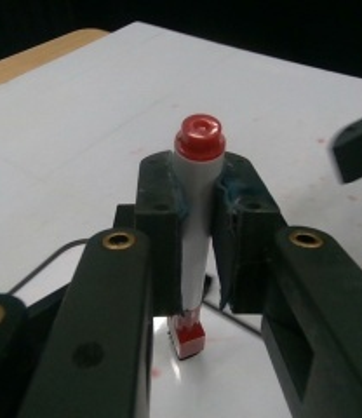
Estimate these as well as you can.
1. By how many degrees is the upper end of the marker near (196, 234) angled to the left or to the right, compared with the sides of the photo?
right by 4°
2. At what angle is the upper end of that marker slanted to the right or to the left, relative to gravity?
right by 1°
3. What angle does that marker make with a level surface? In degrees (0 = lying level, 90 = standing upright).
81°
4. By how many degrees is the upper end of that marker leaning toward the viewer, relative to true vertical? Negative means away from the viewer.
-9
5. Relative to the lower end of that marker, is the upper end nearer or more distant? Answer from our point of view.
nearer
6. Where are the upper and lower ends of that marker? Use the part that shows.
(204, 115) and (187, 358)
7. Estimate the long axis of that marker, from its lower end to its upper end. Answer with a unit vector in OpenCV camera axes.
(0.03, -0.82, -0.58)
